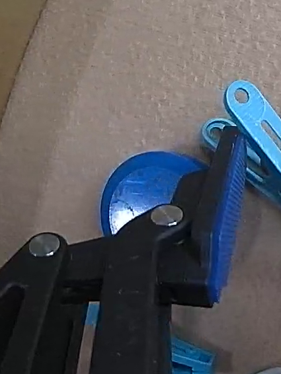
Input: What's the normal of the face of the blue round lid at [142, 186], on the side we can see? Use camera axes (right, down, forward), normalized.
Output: [-0.50, 0.02, -0.86]
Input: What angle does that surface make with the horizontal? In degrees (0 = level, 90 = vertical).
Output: 2 degrees.
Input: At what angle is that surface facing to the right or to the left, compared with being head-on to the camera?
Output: Left by 30 degrees.
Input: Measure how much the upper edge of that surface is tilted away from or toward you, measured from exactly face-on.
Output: Toward by 1 degree.
